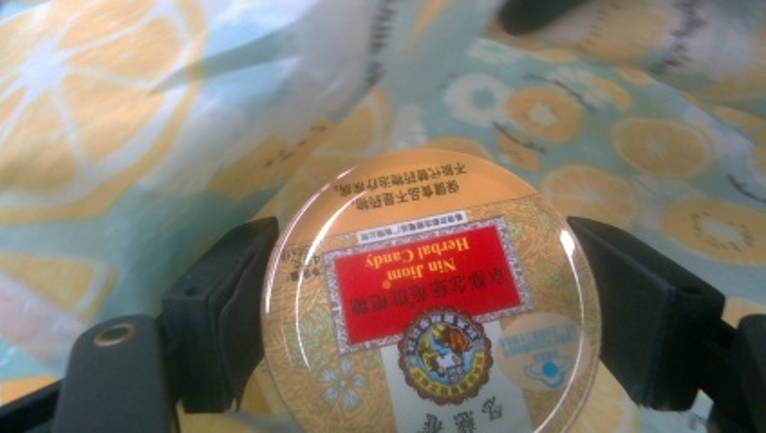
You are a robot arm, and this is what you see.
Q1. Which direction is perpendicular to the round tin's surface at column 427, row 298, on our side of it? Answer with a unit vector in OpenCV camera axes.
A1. [0.04, -0.29, -0.96]

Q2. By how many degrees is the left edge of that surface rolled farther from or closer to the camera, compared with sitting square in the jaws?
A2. Closer to the camera by 2°.

